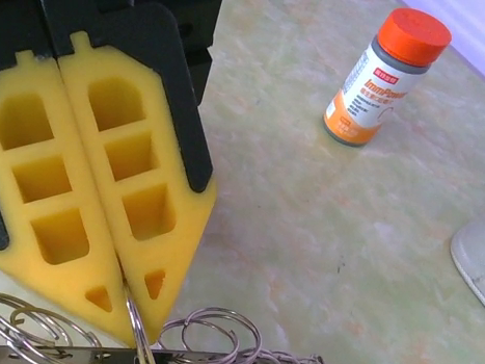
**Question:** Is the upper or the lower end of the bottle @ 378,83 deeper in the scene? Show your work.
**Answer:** Ends: lower 339,141; upper 426,13
Axis, upper to lower (right, down, forward): [-0.31, 0.67, 0.67]
Result: lower

